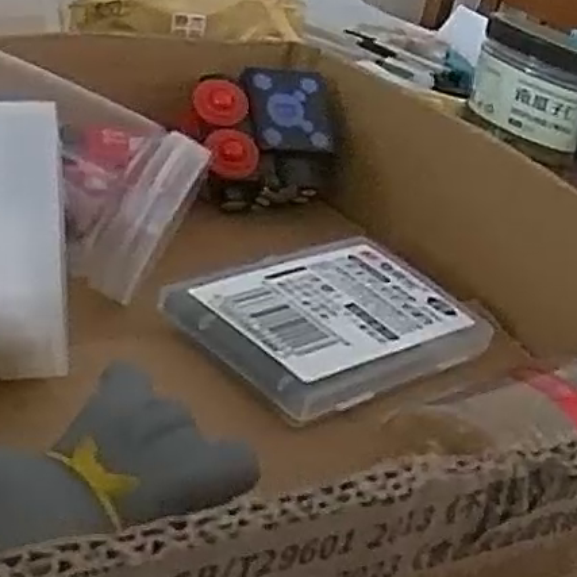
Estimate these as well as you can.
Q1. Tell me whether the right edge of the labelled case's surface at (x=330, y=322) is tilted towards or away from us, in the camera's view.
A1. away

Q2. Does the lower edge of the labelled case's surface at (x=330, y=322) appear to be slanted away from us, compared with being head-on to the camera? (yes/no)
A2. no

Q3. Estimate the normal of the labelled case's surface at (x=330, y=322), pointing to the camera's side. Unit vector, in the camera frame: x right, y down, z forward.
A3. x=0.24, y=-0.83, z=-0.50

